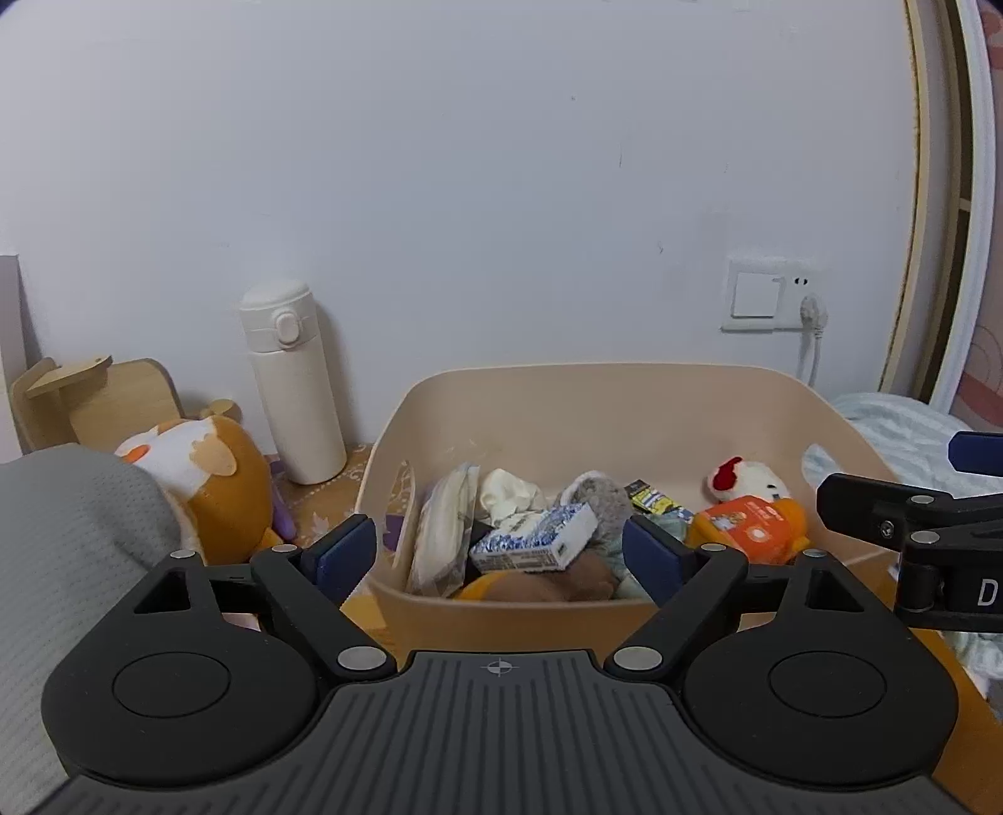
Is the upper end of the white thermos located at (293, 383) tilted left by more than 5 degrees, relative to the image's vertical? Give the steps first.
Ends: upper (271, 281); lower (322, 483)
Result: Yes
